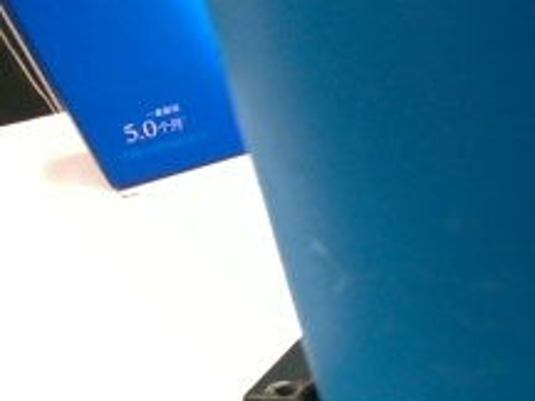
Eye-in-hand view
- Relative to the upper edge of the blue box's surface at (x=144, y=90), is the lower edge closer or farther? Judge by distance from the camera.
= Farther
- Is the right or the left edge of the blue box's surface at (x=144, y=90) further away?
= The right edge
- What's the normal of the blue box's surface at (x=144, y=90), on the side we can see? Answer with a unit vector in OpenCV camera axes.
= x=0.29, y=0.32, z=-0.90
